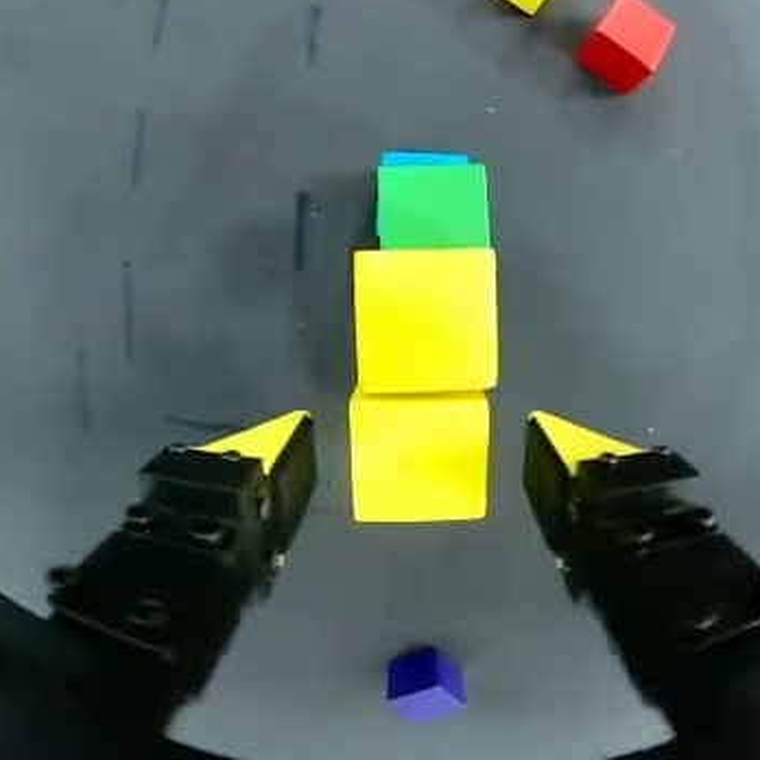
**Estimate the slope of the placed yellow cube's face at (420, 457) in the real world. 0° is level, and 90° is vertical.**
1°

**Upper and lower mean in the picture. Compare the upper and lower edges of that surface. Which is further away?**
The lower edge

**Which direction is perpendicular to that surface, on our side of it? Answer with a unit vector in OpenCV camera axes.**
x=-0.07, y=0.22, z=-0.97

